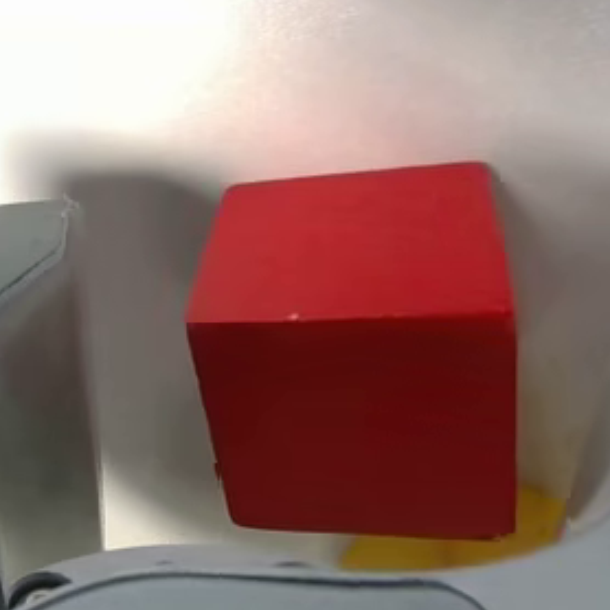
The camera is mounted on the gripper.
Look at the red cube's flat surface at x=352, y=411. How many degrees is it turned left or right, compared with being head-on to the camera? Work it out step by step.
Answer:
Normal (right, down, forward): x=-0.08, y=0.54, z=-0.84
Result: 3° left
